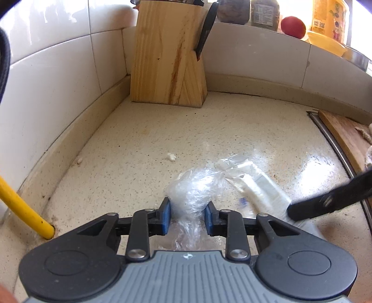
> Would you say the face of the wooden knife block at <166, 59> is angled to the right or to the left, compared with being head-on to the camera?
To the left.
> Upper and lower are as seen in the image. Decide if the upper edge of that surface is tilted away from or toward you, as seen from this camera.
Toward me.
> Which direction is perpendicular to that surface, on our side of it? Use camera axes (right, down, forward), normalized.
[-0.30, 0.63, -0.72]
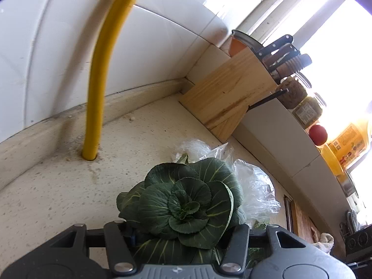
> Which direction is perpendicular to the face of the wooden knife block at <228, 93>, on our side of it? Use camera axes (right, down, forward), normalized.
[-0.46, 0.23, -0.85]
